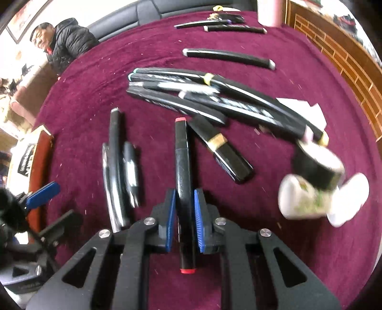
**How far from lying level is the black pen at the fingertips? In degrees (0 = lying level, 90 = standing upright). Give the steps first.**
Ends: upper x=179, y=117; lower x=189, y=273
Axis, lower to upper (right, down, forward): x=-0.08, y=-0.93, z=0.35
Up: x=-0.16, y=-0.36, z=-0.92
Result: 2 degrees

